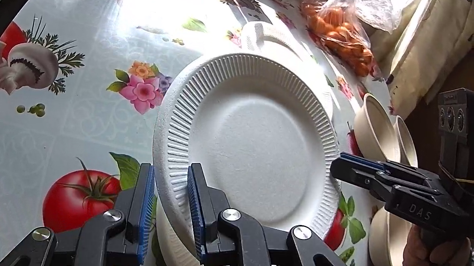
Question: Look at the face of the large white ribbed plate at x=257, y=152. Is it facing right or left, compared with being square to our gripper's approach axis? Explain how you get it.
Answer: Normal (right, down, forward): [0.57, -0.29, -0.77]
Fingers: [-0.29, -0.35, 0.89]
Result: Right.

